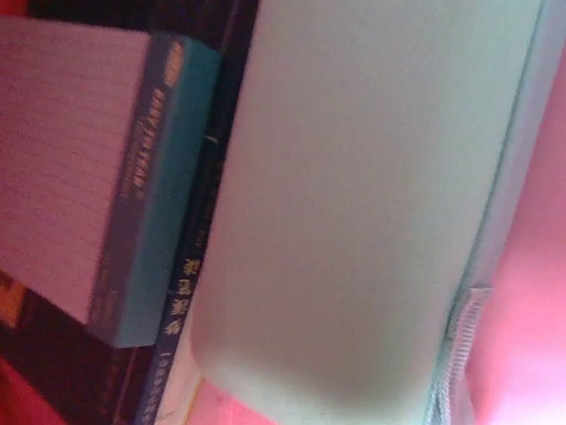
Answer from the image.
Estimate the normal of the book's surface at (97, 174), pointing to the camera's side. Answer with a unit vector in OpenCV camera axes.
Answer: (-0.63, -0.13, -0.77)
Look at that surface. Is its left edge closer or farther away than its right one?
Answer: Farther away.
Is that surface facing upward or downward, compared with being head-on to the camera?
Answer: Up.
